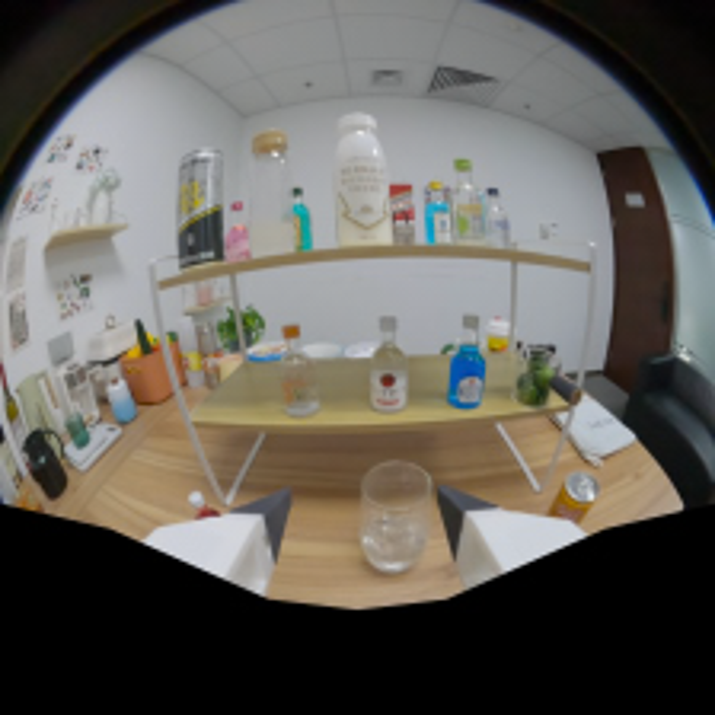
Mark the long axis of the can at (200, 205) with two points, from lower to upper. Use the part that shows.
(203, 263) and (203, 149)

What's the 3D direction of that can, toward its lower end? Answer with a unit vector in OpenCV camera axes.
(0.07, 0.94, 0.32)

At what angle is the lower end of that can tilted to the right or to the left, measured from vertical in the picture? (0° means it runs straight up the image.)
0 degrees.

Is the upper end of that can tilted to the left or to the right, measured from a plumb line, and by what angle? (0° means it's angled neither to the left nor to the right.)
0 degrees.

